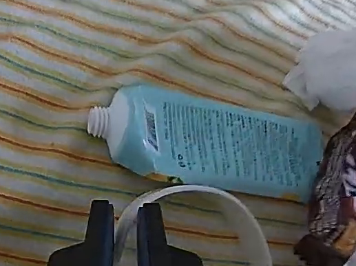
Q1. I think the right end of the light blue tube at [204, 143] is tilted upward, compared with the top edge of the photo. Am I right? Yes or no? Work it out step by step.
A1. Ends: right [318, 171]; left [89, 114]
Result: no

